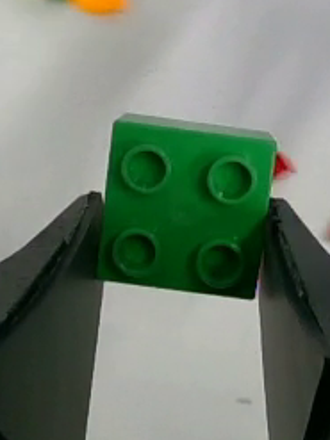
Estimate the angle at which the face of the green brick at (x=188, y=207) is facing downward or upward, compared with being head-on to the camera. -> Down by 12°
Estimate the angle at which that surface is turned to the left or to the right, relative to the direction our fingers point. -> 0°
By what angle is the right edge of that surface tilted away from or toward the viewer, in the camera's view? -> Toward by 2°
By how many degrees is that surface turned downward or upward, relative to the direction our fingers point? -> Up by 45°
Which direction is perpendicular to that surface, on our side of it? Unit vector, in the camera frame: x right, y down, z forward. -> (-0.07, 0.23, -0.97)
